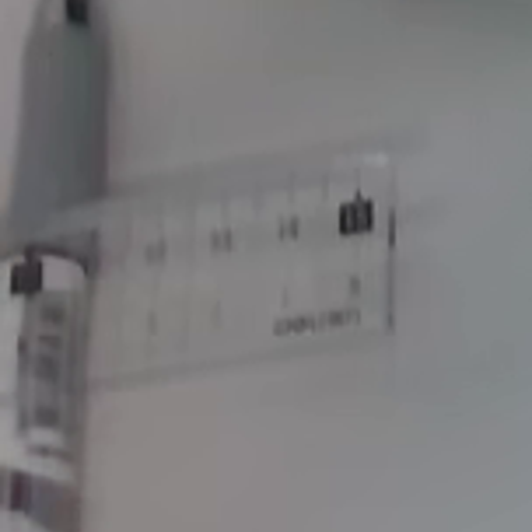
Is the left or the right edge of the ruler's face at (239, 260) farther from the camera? the left edge
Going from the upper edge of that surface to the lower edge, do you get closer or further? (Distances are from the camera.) closer
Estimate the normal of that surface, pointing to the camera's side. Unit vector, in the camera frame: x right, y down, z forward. (-0.38, -0.39, -0.84)
